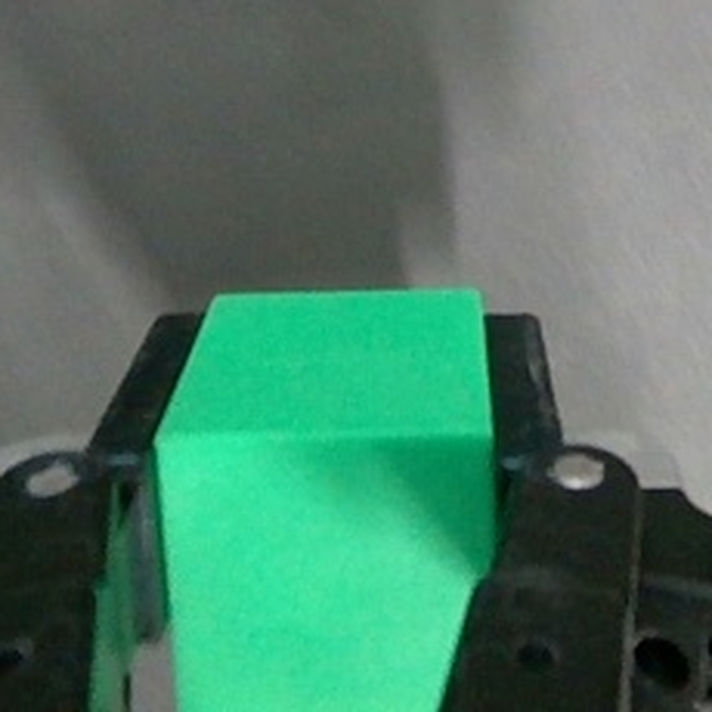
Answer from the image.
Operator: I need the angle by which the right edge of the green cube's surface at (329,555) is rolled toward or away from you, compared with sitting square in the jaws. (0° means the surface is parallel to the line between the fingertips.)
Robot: away by 2°
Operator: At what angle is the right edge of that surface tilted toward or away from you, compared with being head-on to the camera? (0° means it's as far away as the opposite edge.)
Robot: toward by 3°
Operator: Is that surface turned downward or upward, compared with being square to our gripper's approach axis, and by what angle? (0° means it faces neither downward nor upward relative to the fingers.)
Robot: down by 4°
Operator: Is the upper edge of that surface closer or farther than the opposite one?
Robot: closer
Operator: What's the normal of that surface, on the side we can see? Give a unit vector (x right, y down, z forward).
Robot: (-0.02, 0.44, -0.90)
